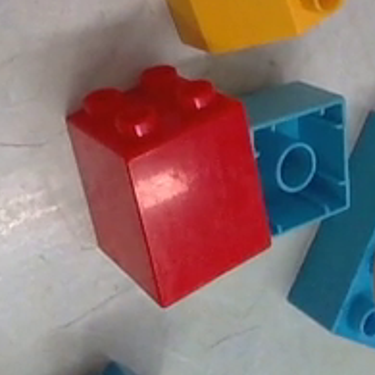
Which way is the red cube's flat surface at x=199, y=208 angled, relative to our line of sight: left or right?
Right.
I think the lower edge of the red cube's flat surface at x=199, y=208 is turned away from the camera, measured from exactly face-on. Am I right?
Yes.
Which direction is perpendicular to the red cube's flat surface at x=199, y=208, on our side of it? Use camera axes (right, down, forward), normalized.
(0.53, 0.35, -0.77)
